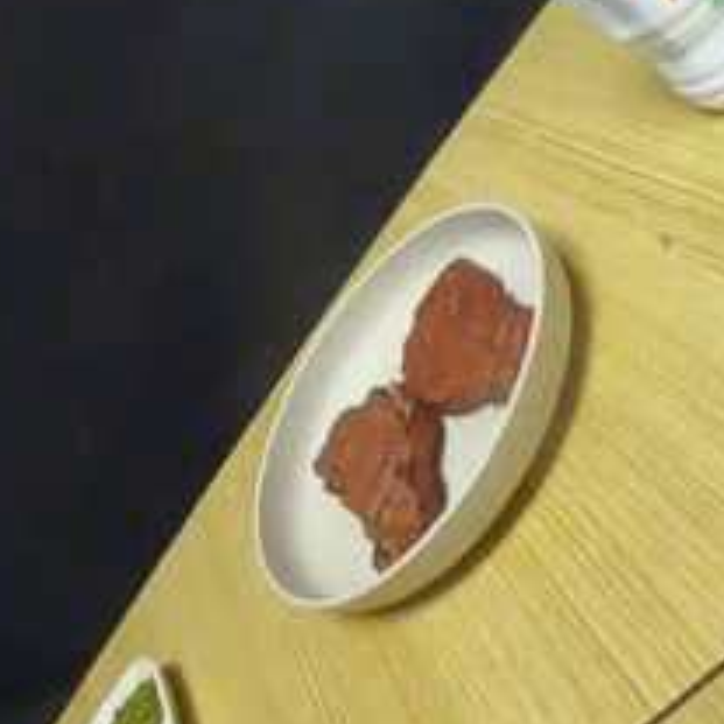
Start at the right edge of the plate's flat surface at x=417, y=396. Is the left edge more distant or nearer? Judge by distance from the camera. more distant
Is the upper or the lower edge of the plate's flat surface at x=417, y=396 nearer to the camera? lower
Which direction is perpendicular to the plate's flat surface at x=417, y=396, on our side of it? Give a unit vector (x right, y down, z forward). x=-0.79, y=-0.40, z=-0.46
